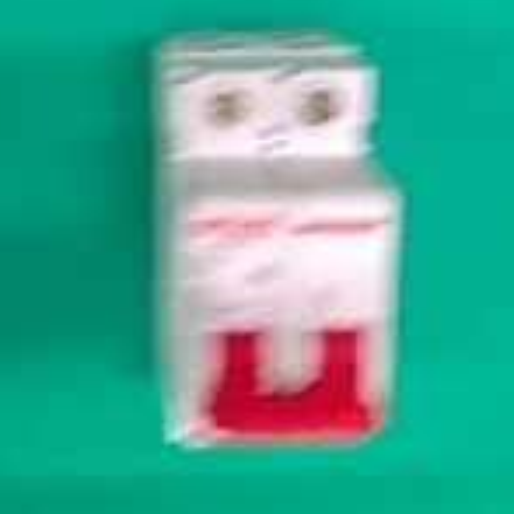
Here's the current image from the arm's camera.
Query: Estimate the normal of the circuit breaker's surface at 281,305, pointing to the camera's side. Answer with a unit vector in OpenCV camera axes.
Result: x=0.05, y=0.26, z=-0.96
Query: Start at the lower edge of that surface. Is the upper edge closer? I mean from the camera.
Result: yes
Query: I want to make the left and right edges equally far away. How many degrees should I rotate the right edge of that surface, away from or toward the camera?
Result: turn it toward the camera by 4 deg
